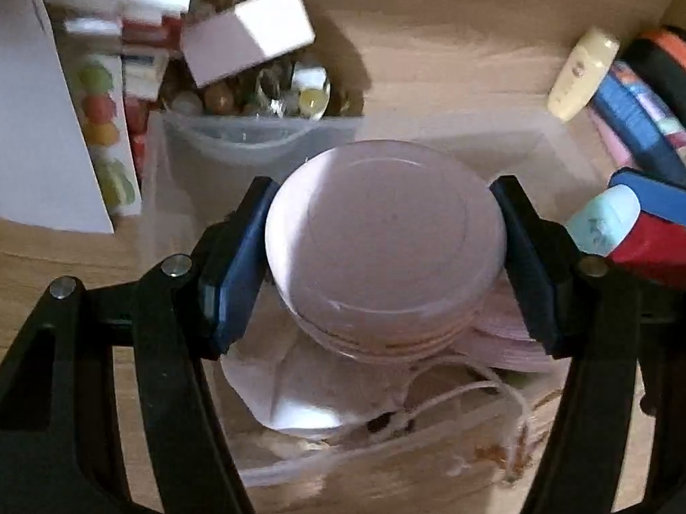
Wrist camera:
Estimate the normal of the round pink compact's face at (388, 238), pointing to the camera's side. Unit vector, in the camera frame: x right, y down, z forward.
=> [-0.04, -0.42, -0.91]
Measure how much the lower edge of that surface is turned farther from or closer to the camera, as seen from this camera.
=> closer by 27°
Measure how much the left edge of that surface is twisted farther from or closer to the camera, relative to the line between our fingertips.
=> closer by 2°
